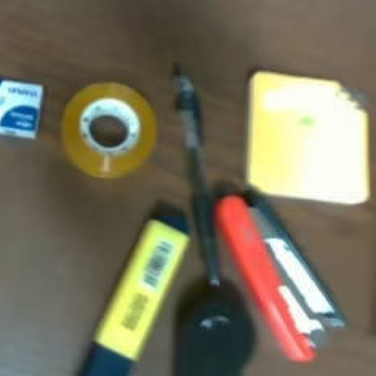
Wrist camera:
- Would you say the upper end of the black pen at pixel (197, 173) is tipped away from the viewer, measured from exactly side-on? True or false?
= true
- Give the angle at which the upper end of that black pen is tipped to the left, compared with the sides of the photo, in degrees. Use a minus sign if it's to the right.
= 8
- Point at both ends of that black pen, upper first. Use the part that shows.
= (182, 63) and (213, 286)
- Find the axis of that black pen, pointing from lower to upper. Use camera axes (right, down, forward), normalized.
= (-0.13, -0.98, 0.12)
